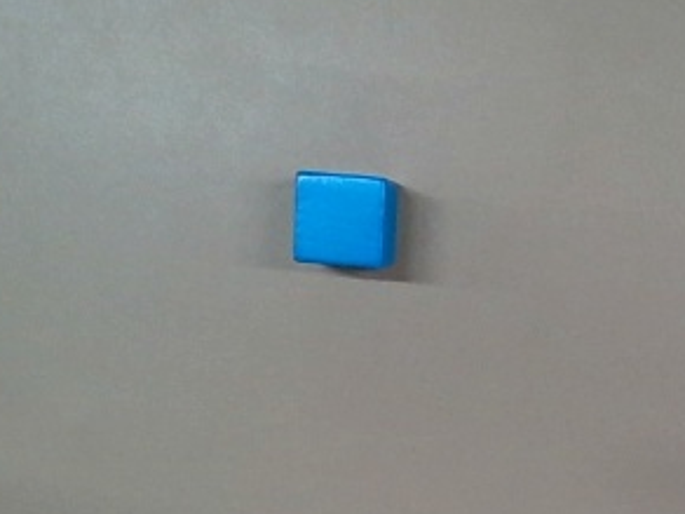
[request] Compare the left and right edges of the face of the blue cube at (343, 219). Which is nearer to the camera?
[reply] right
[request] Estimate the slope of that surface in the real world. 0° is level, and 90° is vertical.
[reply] 2 deg
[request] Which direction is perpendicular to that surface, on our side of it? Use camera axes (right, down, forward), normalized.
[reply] x=-0.16, y=0.02, z=-0.99
